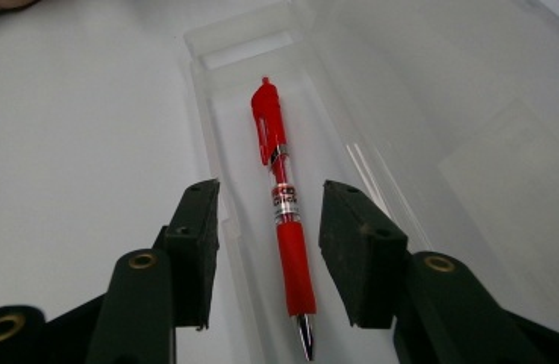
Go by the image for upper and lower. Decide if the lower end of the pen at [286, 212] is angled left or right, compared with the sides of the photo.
right
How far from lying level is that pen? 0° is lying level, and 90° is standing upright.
0 deg
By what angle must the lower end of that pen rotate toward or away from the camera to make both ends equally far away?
turn it 28 deg away from the camera
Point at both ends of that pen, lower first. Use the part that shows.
[313, 360] and [261, 78]
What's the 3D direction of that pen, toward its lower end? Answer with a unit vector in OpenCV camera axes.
[0.16, 0.86, -0.48]
